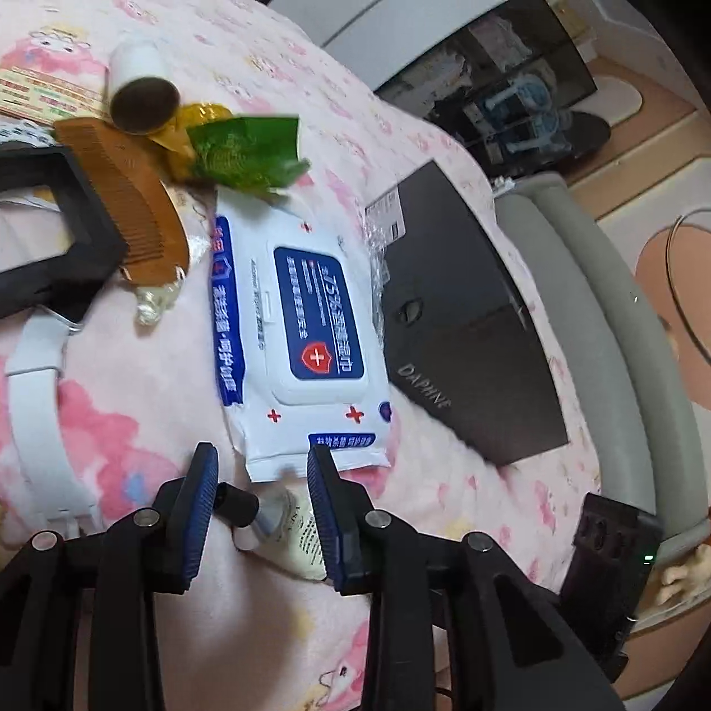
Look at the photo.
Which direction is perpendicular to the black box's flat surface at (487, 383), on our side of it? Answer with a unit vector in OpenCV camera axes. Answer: (-0.01, 0.78, -0.62)
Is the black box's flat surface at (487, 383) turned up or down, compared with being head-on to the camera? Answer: Down
